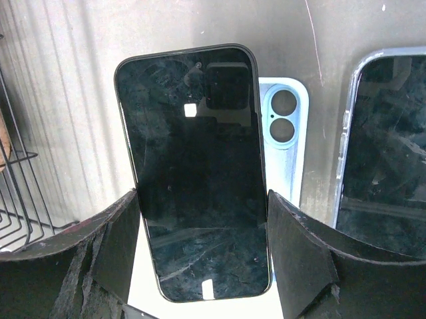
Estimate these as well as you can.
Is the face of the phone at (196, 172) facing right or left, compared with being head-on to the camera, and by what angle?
7 degrees left
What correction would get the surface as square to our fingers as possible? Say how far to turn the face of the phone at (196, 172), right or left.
turn it 5 degrees right
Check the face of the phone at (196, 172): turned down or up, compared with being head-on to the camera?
down
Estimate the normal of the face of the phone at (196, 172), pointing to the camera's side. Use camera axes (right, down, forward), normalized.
(-0.06, 0.25, -0.97)
